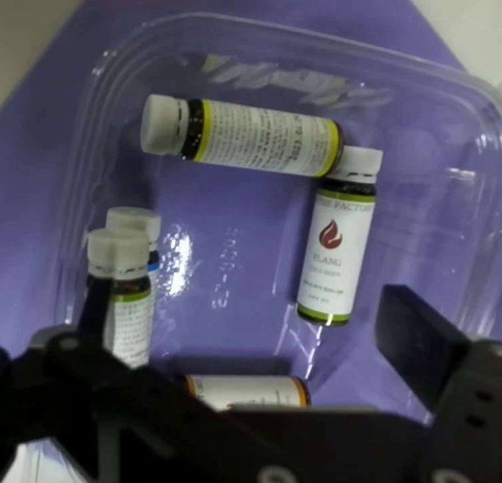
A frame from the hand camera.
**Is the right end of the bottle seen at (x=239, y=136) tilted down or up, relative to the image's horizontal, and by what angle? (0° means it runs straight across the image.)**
Down by 9 degrees

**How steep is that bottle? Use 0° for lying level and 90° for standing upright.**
3 degrees

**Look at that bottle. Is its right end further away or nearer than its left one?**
Further away

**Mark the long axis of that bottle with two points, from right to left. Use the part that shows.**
(x=341, y=152) and (x=141, y=121)

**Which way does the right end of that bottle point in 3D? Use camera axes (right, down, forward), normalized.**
(0.89, 0.08, 0.46)

